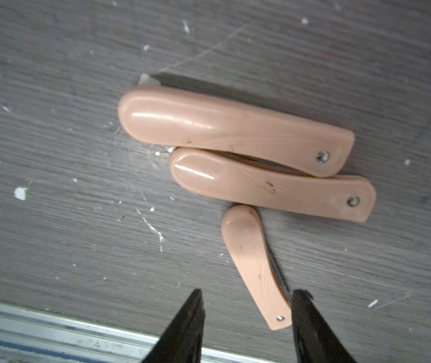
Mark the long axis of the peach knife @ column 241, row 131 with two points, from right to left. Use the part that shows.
column 350, row 155 and column 118, row 104

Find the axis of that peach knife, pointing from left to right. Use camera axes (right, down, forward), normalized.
x=0.98, y=0.19, z=-0.12

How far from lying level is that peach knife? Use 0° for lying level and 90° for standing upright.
3°

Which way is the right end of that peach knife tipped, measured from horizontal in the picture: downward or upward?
Down

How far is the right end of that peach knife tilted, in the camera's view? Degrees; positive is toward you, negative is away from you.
3

